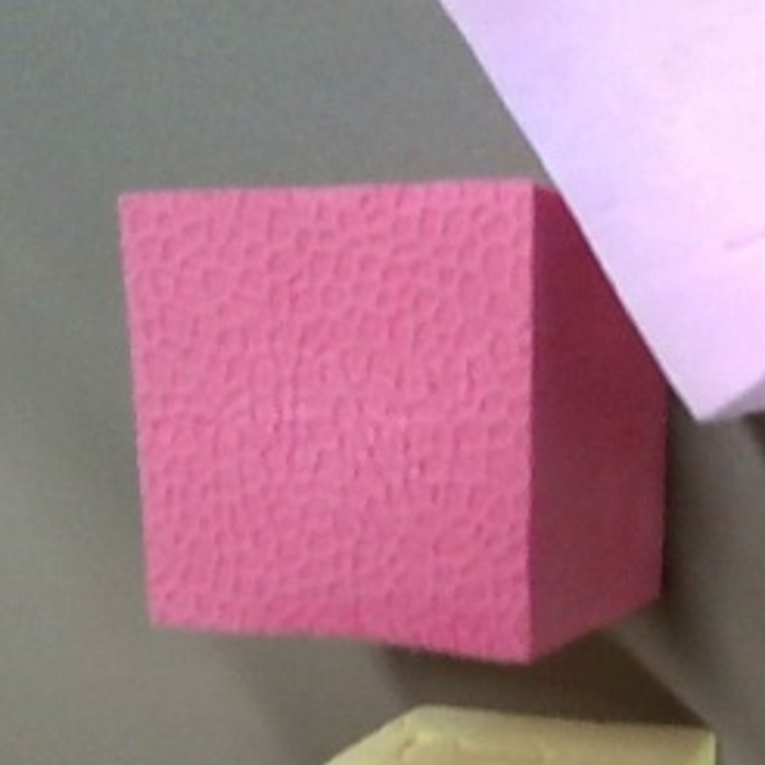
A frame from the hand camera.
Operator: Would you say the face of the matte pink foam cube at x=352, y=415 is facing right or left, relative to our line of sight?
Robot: left
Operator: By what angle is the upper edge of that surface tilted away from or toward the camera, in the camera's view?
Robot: toward by 2 degrees
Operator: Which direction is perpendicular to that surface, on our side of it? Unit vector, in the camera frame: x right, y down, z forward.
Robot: (-0.47, 0.00, -0.88)
